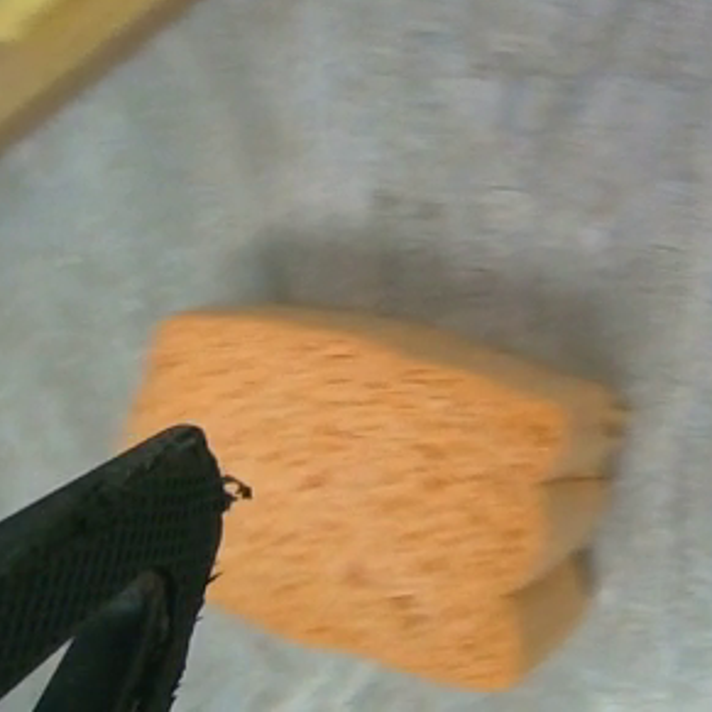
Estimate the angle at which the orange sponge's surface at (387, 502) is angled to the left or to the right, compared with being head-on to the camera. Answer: 37 deg to the left
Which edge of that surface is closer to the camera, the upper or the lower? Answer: the upper edge
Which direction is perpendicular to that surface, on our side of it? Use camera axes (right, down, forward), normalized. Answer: (-0.63, 0.09, -0.78)
